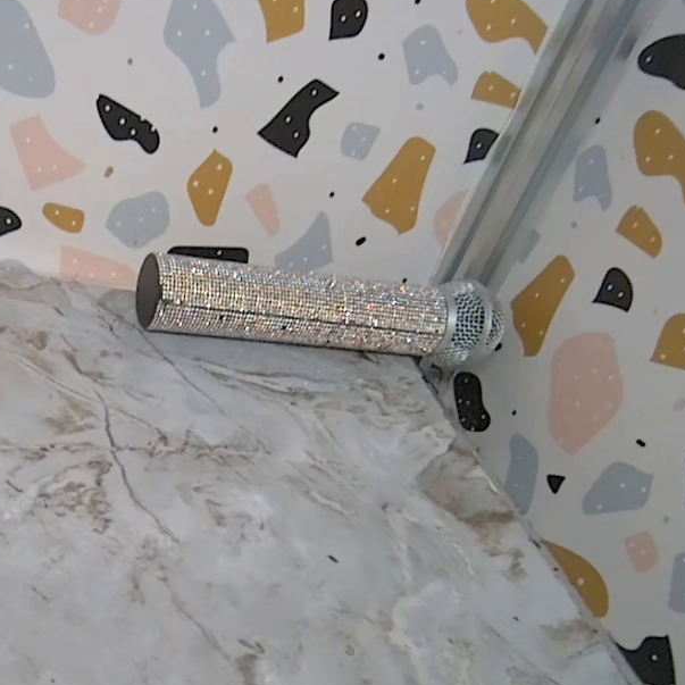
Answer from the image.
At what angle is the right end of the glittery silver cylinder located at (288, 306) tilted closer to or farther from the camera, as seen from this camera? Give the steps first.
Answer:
Ends: right (451, 328); left (137, 287)
Axis, left to right (right, down, forward): [0.84, 0.12, 0.53]
Result: 29° farther from the camera
